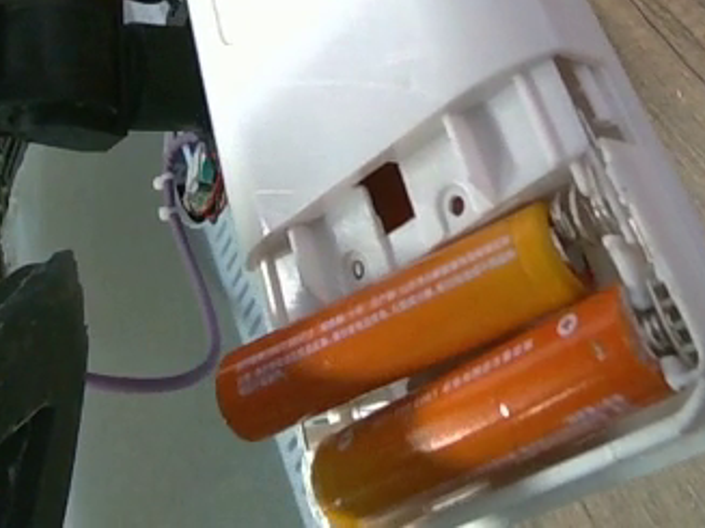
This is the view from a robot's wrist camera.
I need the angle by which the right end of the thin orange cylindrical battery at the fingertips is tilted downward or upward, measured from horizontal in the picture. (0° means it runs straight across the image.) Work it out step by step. Ends: right 571,248; left 220,408
Result: 24 deg upward
